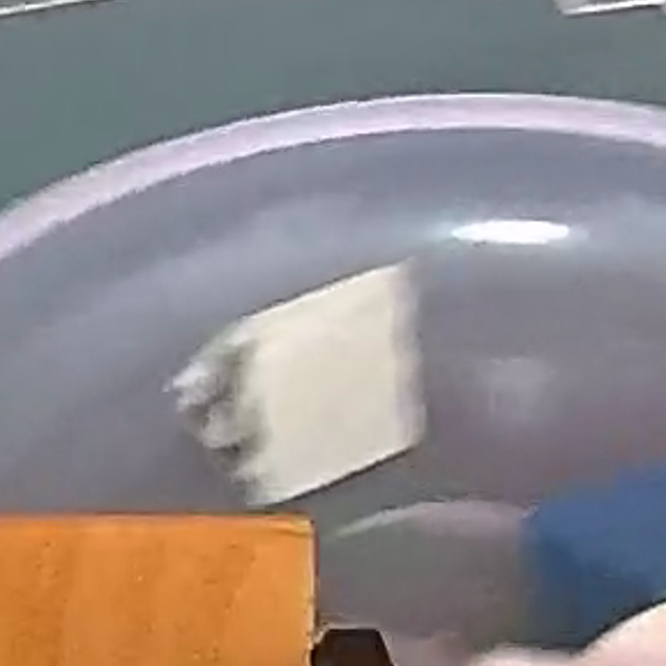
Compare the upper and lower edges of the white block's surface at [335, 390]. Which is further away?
the lower edge
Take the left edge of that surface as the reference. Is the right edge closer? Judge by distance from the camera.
no
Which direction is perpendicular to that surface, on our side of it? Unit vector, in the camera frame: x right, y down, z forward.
x=0.44, y=0.52, z=-0.73
